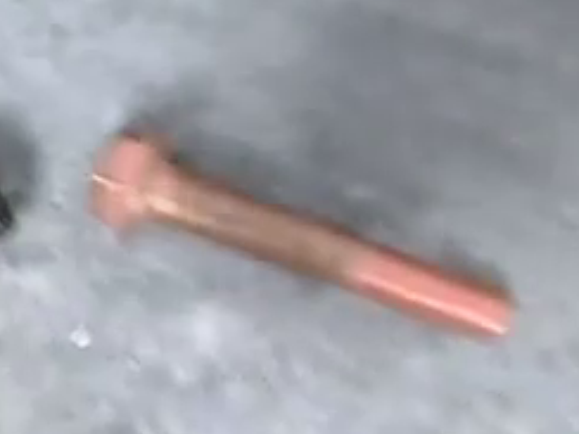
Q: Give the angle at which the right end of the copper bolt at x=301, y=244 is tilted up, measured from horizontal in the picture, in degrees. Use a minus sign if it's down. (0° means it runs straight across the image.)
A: -21
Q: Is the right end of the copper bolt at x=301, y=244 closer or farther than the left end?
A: Farther
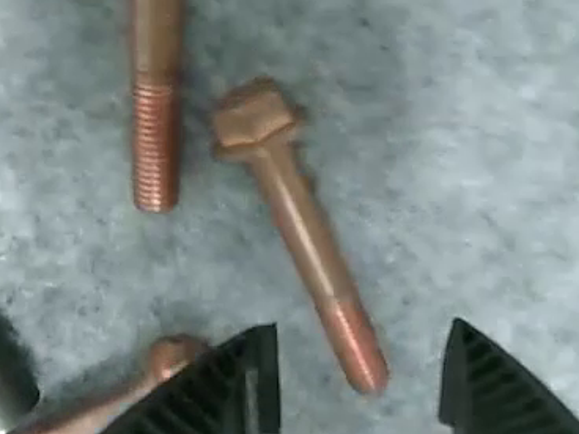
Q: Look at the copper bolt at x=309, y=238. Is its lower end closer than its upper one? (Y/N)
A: N
